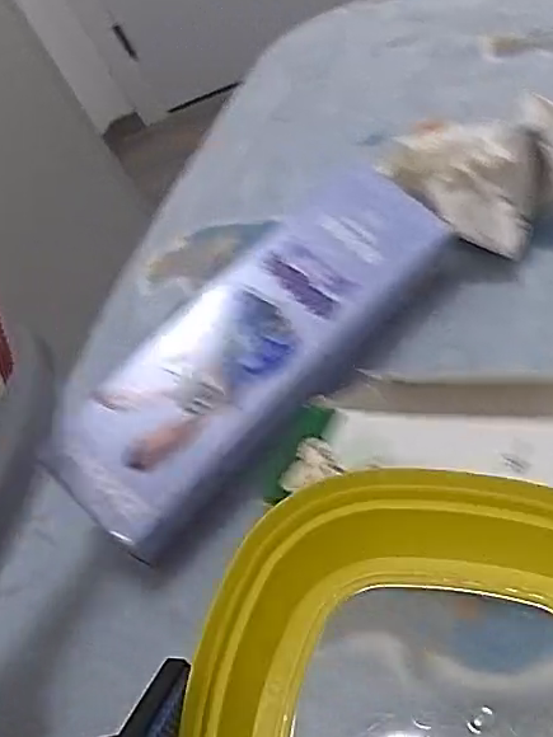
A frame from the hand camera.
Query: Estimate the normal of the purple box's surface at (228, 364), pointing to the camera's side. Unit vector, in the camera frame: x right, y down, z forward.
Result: (-0.07, -0.42, -0.90)
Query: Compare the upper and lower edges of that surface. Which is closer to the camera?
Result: lower
